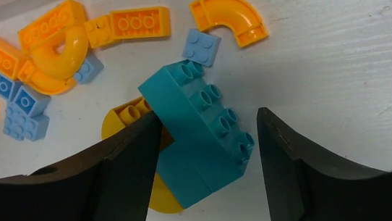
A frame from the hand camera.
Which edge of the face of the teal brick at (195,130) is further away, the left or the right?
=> The left edge.
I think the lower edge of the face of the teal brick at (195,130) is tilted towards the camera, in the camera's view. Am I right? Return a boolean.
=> False
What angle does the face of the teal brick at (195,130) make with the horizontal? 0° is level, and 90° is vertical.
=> 2°.
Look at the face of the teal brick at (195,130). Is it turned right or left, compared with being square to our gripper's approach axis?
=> Left.
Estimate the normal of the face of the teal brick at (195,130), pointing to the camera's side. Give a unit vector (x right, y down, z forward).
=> (-0.33, 0.25, -0.91)
